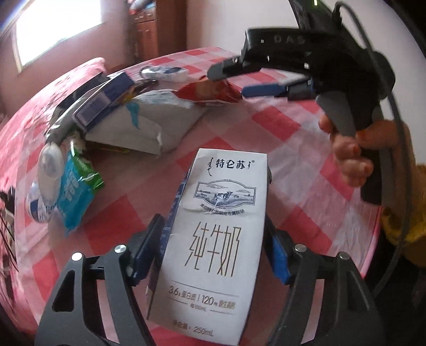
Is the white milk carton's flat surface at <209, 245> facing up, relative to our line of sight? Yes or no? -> yes
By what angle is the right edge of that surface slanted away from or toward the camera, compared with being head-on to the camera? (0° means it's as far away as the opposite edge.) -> toward by 8°
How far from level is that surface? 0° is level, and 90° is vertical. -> 11°
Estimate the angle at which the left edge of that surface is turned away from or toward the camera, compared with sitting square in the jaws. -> away by 8°
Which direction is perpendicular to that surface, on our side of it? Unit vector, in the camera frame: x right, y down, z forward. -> [-0.12, -0.62, -0.78]
